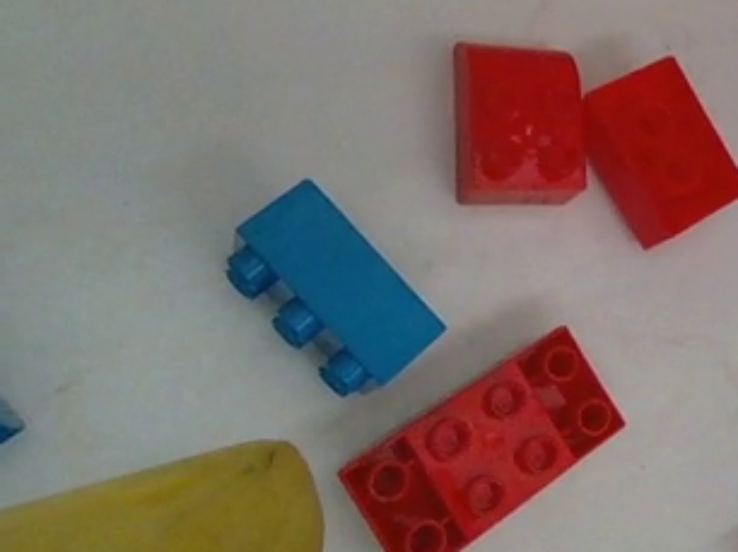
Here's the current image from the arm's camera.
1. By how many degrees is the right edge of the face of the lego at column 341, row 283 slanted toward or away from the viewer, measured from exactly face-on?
6 degrees away.
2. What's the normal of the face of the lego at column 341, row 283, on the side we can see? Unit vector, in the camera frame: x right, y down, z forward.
[0.13, -0.16, -0.98]
